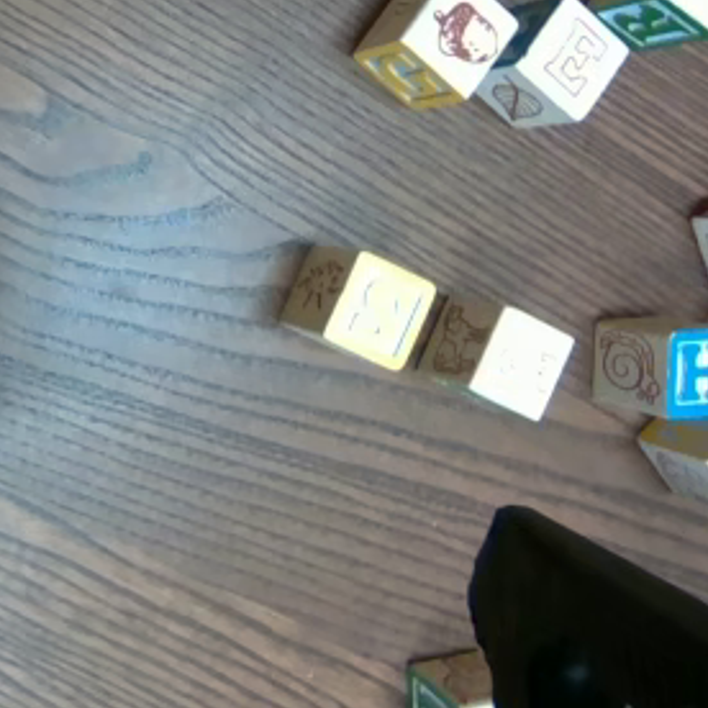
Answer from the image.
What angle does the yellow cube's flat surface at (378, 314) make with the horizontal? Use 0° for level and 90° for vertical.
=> 1 deg
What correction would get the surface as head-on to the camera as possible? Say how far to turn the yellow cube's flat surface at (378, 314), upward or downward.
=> Turn it 9 deg up
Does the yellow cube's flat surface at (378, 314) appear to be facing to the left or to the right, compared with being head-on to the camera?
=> Right
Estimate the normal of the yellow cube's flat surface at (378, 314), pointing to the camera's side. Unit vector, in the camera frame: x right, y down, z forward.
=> [0.51, 0.18, -0.84]
